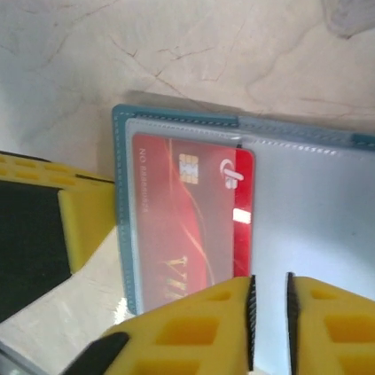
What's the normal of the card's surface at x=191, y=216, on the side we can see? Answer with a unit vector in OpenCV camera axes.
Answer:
(-0.59, 0.29, -0.75)
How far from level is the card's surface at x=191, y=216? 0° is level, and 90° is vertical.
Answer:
2°
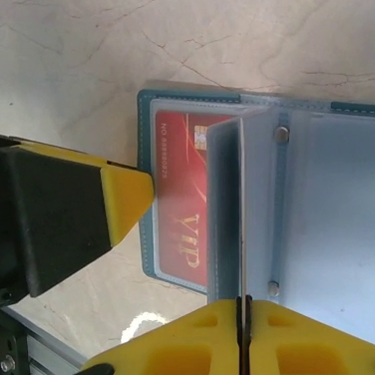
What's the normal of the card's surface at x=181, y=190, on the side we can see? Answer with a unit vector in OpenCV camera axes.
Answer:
(-0.64, 0.23, -0.74)
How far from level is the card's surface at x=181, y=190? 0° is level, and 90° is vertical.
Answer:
2°
